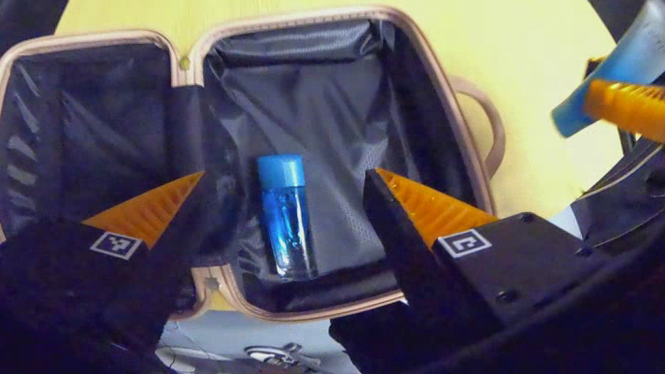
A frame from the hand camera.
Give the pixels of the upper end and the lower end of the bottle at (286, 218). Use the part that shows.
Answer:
(276, 154) and (296, 280)
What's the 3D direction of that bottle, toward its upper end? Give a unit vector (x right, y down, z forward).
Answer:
(-0.13, -0.98, -0.16)
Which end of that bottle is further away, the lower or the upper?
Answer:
the lower end
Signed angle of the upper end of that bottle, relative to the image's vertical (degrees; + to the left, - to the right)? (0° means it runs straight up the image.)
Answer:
9
